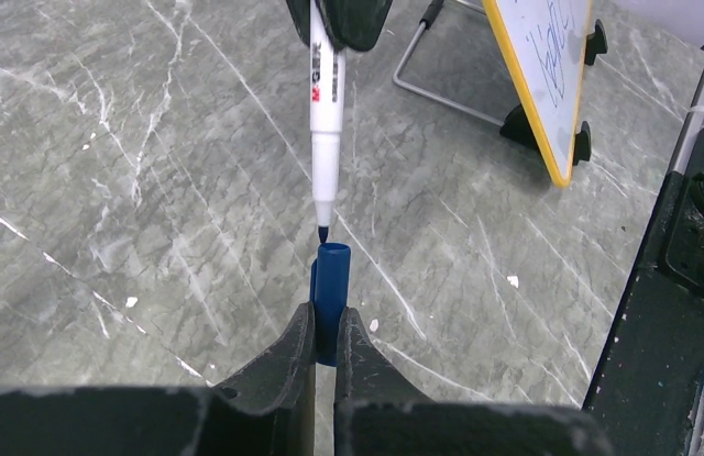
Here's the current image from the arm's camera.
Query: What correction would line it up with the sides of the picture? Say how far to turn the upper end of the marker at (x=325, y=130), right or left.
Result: 0°
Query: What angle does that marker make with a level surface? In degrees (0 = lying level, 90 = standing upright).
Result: 50°
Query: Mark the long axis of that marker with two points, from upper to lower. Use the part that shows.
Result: (x=326, y=0) and (x=325, y=242)
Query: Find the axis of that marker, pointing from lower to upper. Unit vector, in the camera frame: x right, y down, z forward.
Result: x=0.03, y=-0.95, z=-0.30
